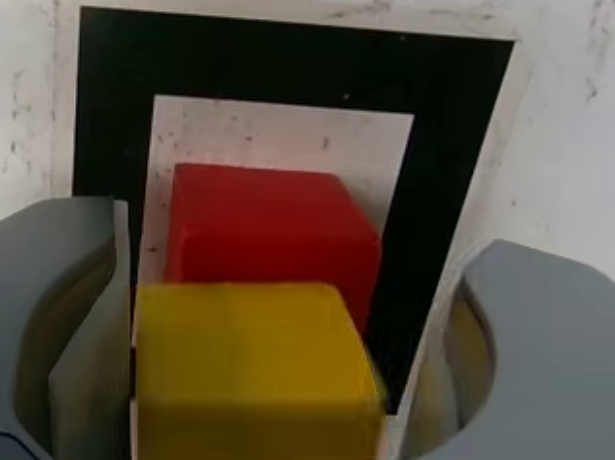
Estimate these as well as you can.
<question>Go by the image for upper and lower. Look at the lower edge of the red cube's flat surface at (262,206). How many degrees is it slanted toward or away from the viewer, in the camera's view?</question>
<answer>68° toward</answer>
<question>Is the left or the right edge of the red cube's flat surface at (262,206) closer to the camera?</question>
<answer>left</answer>
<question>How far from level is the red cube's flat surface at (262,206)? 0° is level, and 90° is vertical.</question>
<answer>89°</answer>
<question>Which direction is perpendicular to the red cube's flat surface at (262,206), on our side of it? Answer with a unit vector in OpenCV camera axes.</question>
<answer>[0.14, -0.91, -0.39]</answer>
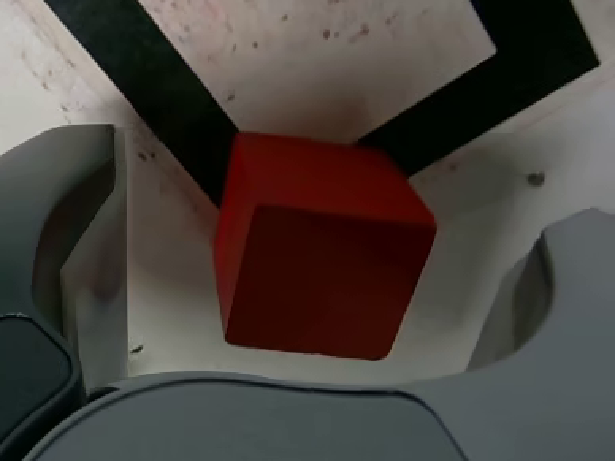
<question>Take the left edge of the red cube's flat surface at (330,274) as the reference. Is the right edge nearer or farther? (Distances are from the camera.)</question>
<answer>farther</answer>
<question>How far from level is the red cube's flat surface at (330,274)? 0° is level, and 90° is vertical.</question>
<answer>5°</answer>
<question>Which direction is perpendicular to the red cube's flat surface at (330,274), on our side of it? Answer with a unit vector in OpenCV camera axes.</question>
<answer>[0.20, 0.45, -0.87]</answer>
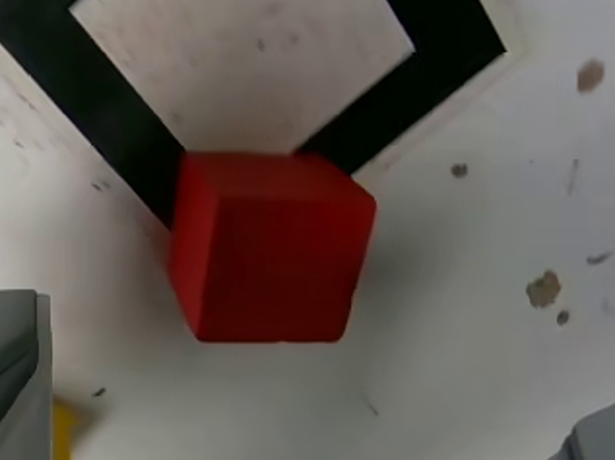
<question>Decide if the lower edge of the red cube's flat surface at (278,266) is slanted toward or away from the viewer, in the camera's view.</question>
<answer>away</answer>
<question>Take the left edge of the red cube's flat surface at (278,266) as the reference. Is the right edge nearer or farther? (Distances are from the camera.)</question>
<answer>farther</answer>
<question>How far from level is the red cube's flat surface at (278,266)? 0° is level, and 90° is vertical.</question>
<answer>1°</answer>
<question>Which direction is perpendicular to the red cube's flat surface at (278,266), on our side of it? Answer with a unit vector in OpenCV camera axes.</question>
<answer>[0.36, 0.35, -0.87]</answer>
